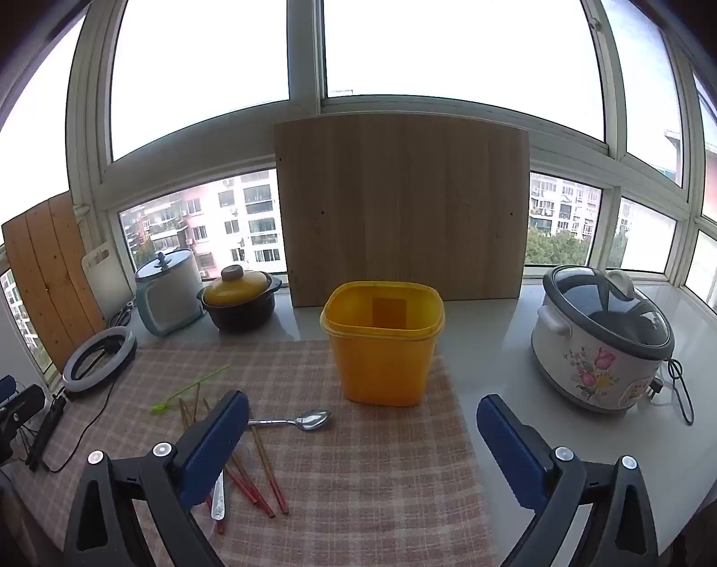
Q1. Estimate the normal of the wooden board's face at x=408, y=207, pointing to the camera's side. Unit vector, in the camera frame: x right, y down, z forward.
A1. x=-0.01, y=0.34, z=-0.94

